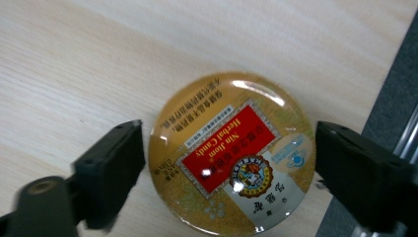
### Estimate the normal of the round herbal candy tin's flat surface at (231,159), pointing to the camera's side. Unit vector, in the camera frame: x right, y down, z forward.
(0.03, 0.03, -1.00)

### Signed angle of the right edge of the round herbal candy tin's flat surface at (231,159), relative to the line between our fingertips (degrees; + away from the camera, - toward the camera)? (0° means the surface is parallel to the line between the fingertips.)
1

